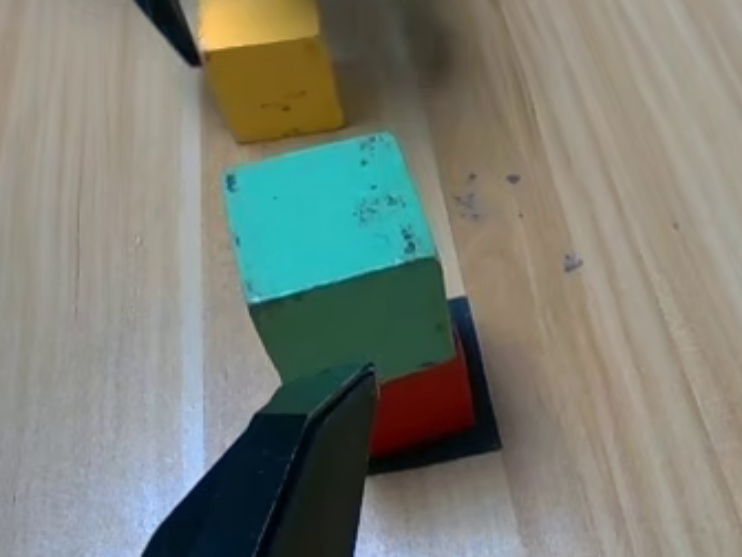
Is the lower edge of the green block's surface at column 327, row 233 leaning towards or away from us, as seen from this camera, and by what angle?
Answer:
Towards by 41 deg
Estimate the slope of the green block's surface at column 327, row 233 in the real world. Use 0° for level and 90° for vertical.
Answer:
2 deg
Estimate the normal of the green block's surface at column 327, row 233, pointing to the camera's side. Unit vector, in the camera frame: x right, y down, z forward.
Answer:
[-0.13, -0.61, -0.78]
